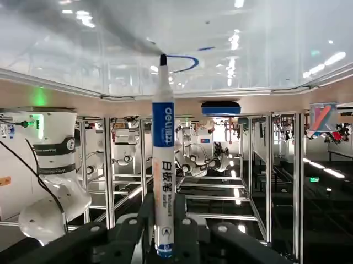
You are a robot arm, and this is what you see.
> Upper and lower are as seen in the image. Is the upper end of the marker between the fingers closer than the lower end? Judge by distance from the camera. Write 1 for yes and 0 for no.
1
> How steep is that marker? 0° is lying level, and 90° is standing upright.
87 degrees.
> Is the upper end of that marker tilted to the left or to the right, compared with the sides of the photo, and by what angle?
1 degree left.
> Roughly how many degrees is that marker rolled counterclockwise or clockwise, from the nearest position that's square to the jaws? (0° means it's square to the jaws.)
0 degrees.
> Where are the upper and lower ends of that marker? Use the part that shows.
(x=162, y=54) and (x=165, y=257)
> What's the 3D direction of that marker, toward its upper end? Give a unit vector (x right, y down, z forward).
x=-0.01, y=-0.99, z=-0.11
